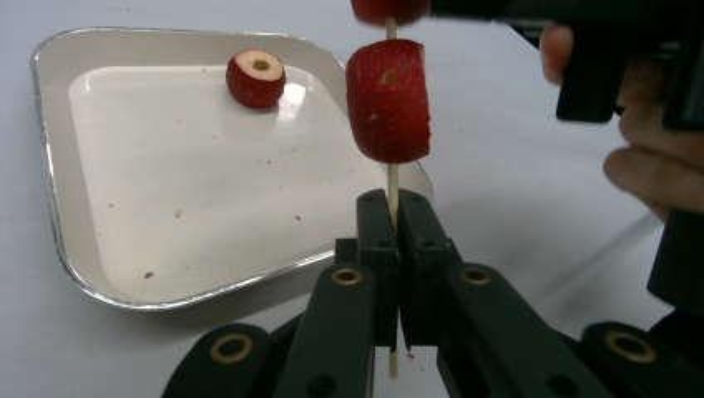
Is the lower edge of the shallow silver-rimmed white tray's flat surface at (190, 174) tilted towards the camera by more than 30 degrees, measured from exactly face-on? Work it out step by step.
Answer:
Normal (right, down, forward): (0.32, -0.60, -0.73)
Result: Yes.
